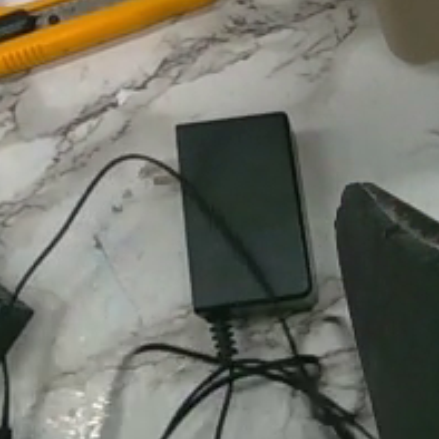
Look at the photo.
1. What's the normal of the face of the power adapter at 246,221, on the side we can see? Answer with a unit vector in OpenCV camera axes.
(-0.17, -0.21, -0.96)
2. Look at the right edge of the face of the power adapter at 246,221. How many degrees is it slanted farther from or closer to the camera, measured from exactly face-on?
8° closer
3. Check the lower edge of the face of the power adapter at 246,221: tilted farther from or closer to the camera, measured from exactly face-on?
closer
